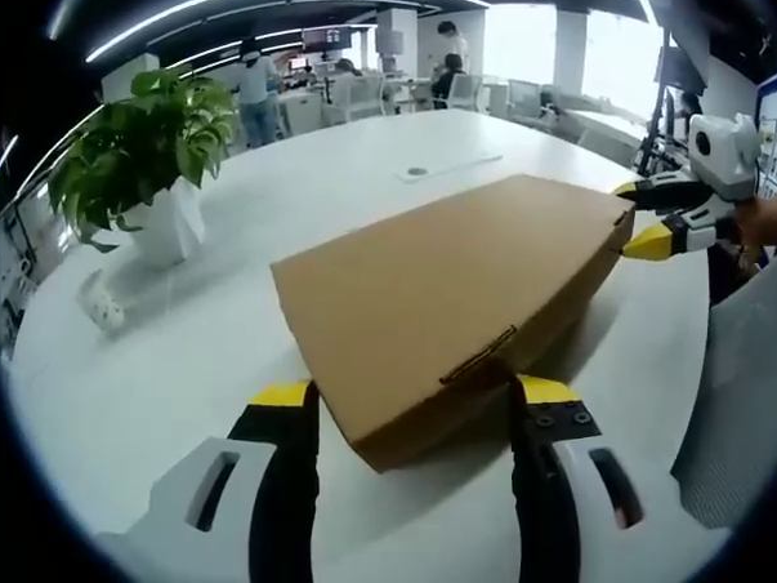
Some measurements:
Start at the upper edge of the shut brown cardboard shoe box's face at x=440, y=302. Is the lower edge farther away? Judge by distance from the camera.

no

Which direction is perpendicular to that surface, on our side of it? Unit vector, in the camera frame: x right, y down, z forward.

[-0.17, -0.76, -0.63]

